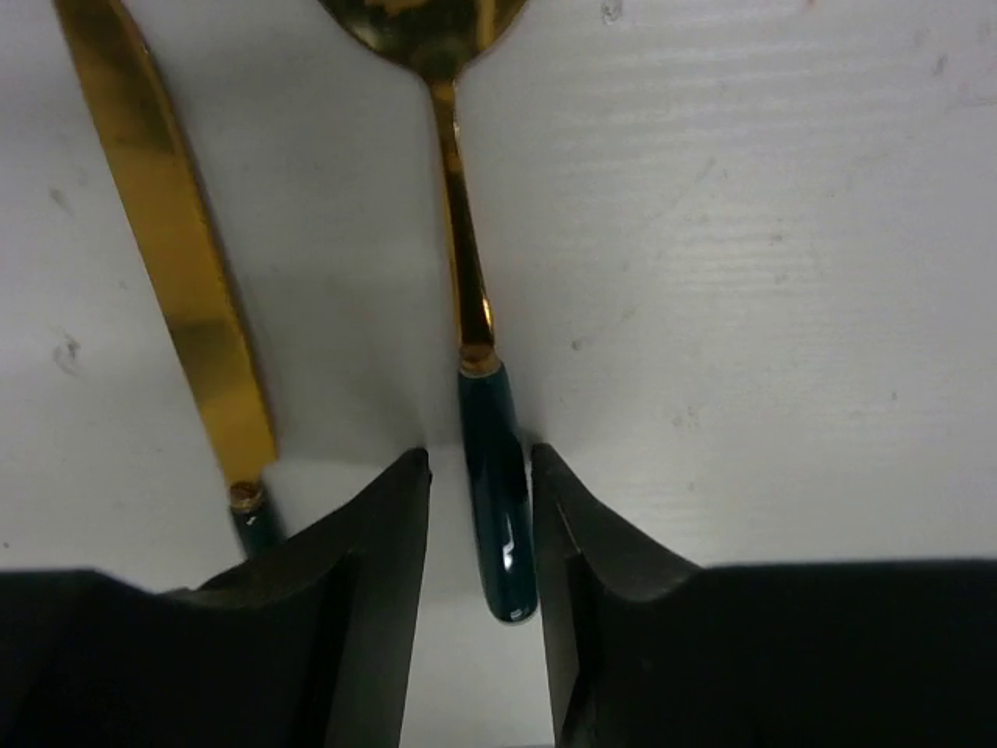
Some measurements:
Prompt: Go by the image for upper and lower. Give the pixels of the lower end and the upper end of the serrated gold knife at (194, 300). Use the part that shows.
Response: (271, 547) and (101, 0)

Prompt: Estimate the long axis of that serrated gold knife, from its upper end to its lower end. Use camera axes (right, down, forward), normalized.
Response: x=0.01, y=0.84, z=0.54

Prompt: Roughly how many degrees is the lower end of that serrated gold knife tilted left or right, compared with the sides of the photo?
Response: 17° right

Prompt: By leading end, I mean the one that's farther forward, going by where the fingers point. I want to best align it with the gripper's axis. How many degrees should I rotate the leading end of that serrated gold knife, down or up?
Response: turn it 73° down

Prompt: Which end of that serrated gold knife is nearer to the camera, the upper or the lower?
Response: upper

